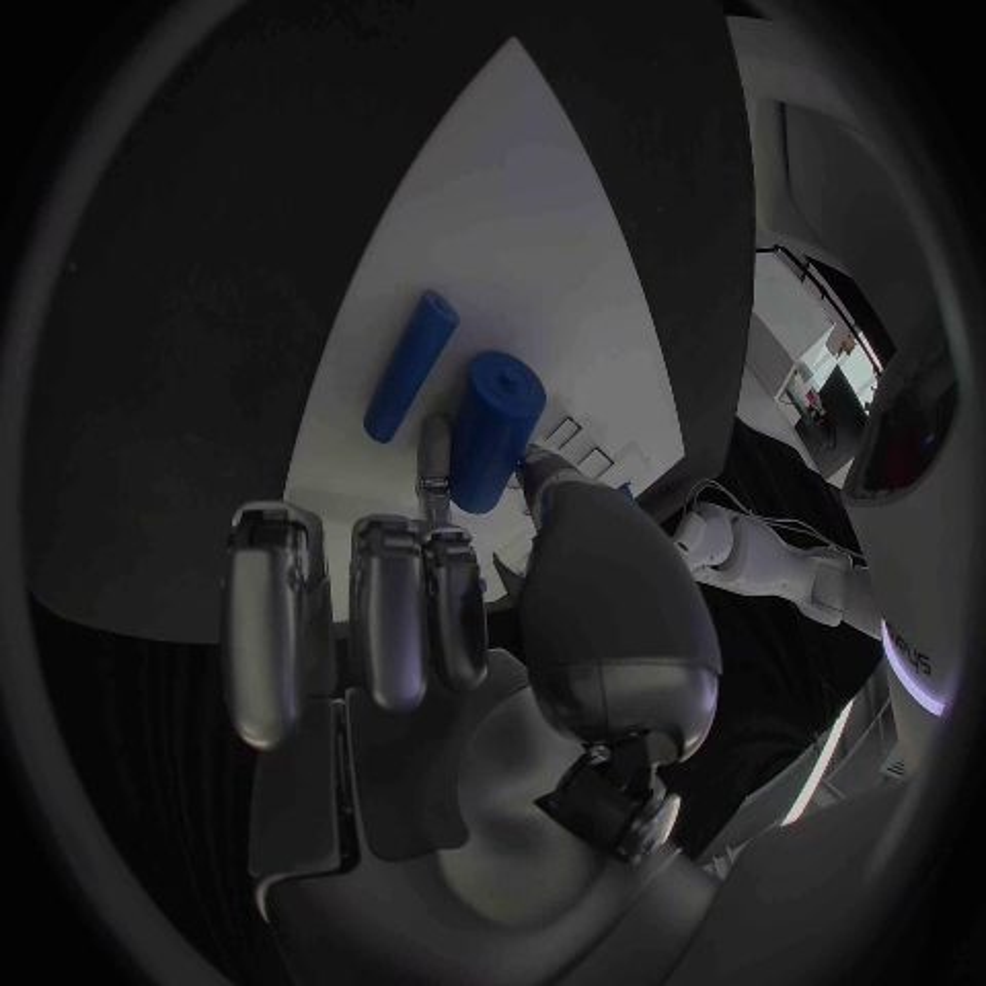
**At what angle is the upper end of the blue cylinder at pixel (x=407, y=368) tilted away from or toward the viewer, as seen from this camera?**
29 degrees toward

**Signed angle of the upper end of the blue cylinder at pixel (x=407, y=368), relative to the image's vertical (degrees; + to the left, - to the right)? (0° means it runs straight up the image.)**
-28

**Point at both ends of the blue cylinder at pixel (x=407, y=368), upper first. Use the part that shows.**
(x=445, y=300) and (x=373, y=437)

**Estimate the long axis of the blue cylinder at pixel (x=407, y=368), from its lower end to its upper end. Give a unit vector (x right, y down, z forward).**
(0.64, -0.56, -0.53)

